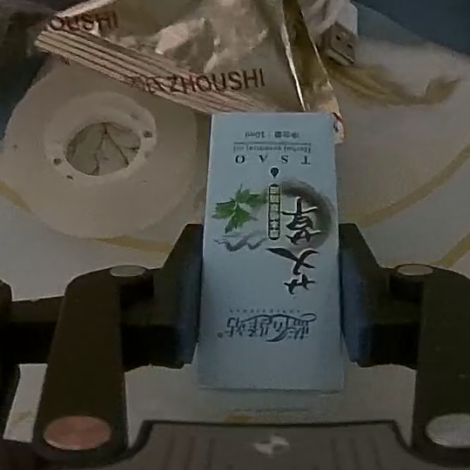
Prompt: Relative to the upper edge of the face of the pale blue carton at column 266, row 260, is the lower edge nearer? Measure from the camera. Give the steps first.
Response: Normal (right, down, forward): [-0.11, -0.39, -0.92]
Result: Yes

